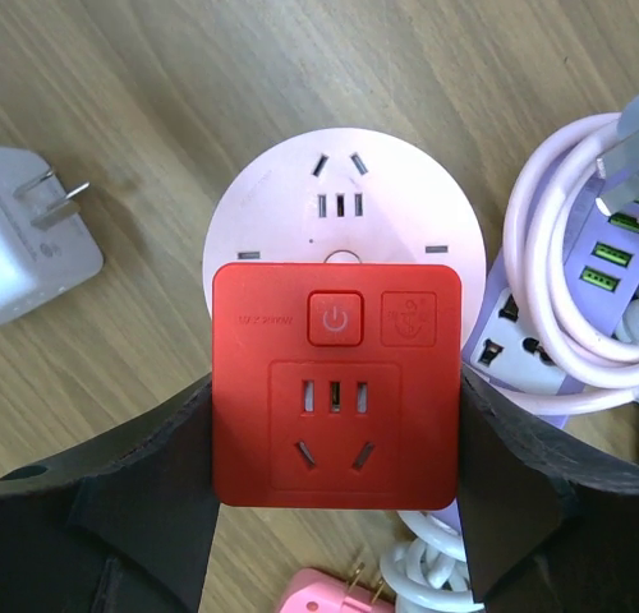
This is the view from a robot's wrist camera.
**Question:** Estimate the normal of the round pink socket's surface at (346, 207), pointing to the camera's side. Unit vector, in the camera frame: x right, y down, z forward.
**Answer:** x=-0.11, y=0.04, z=-0.99

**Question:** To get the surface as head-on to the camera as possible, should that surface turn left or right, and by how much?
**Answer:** turn it right by 4 degrees

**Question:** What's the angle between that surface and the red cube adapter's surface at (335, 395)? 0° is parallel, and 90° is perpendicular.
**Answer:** 2 degrees

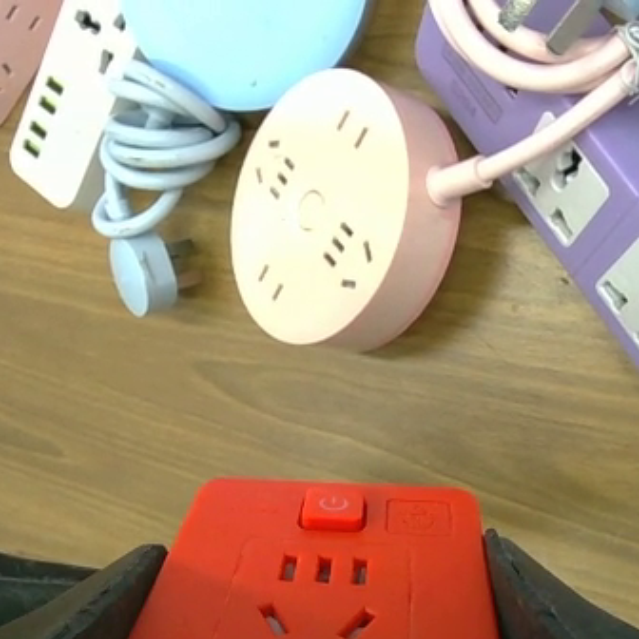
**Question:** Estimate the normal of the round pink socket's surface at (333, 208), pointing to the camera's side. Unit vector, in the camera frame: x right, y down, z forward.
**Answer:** x=-0.75, y=-0.10, z=-0.66

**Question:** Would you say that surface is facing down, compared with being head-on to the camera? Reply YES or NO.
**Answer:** NO

